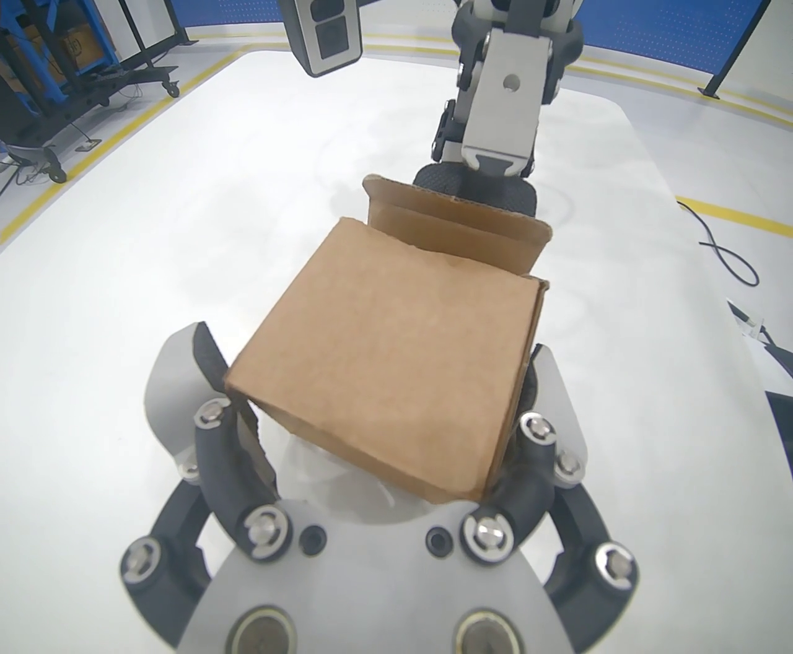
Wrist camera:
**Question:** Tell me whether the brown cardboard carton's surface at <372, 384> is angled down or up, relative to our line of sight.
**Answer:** up

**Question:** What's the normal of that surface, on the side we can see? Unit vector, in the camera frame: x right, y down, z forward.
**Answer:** x=0.10, y=-0.53, z=-0.84

